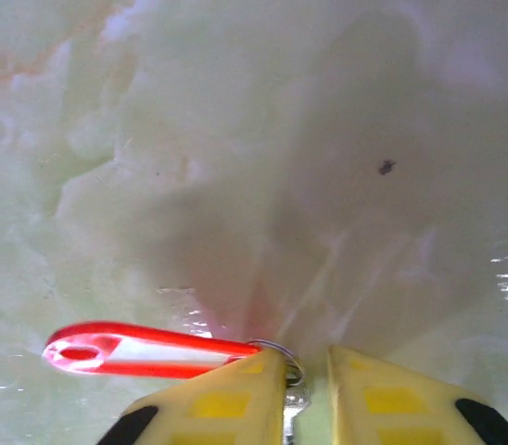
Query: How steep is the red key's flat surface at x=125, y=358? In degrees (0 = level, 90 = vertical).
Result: 21 degrees
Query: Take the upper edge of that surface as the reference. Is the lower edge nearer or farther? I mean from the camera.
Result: farther
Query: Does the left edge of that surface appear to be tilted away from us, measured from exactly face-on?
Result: yes
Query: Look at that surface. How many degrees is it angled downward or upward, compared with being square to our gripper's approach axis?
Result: downward by 9 degrees
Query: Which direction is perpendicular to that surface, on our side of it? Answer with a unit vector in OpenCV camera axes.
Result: (-0.15, 0.56, -0.81)
